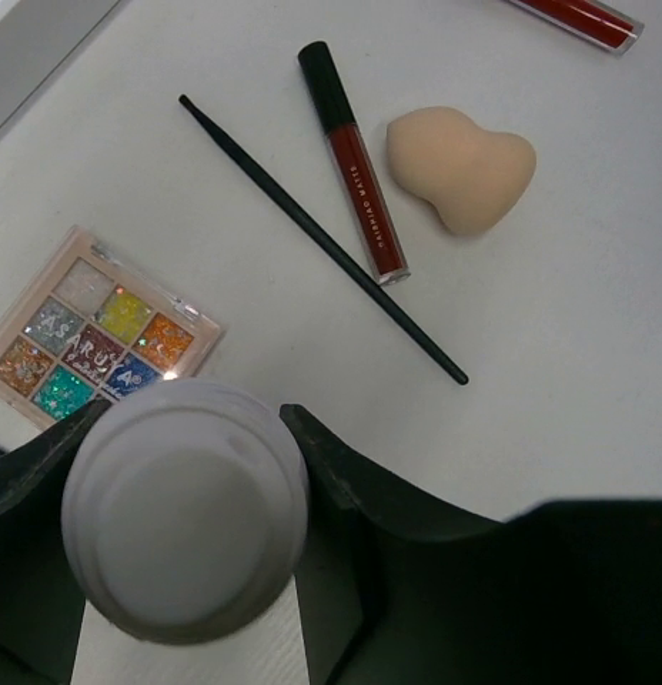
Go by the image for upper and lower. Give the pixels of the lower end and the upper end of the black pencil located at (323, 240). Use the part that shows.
(465, 384) and (179, 97)

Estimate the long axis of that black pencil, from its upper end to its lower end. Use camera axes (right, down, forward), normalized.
[0.69, 0.72, 0.05]

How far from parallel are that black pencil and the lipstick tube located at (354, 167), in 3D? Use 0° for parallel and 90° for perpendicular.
26°.

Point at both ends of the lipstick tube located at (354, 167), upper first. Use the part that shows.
(309, 44) and (396, 282)

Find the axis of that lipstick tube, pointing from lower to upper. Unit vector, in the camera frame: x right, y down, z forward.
[-0.32, -0.95, 0.05]

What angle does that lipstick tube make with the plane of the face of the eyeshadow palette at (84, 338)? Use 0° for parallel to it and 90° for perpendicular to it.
1°.

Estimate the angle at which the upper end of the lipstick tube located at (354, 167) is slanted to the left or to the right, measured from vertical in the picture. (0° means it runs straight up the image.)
20° to the left.

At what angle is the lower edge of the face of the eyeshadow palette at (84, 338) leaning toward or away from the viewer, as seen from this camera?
9° toward the viewer.

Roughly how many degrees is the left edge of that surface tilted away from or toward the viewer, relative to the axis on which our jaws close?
1° toward the viewer.

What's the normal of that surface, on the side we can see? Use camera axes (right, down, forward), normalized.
[0.21, -0.15, -0.97]

